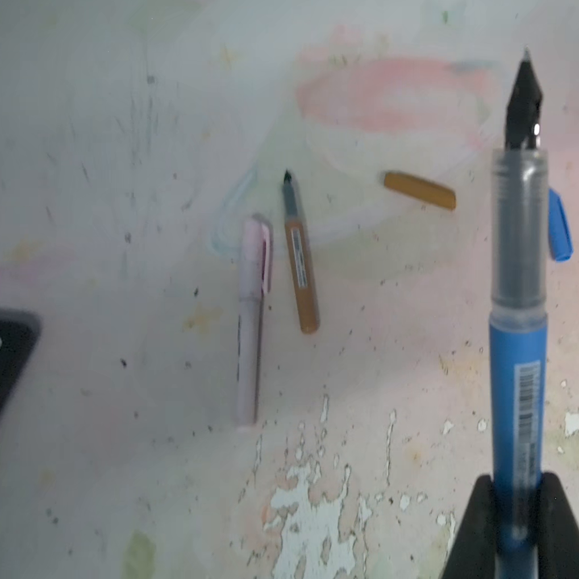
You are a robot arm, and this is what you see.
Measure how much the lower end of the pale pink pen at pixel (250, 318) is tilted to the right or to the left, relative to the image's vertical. 4° left
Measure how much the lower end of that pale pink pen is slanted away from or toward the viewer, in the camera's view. 9° toward
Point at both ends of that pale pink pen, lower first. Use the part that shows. (244, 426) and (257, 215)
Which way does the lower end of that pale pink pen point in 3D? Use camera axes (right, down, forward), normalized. (-0.03, 0.98, -0.21)
